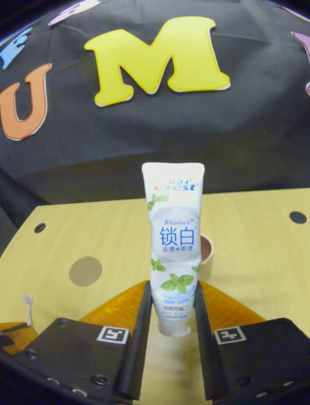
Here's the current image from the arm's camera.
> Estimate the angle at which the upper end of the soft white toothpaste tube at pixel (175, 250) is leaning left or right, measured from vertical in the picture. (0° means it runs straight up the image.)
0 degrees.
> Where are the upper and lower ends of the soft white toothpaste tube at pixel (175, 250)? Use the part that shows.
(174, 162) and (175, 336)
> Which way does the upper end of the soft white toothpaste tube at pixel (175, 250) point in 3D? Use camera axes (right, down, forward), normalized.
(-0.02, -1.00, 0.00)
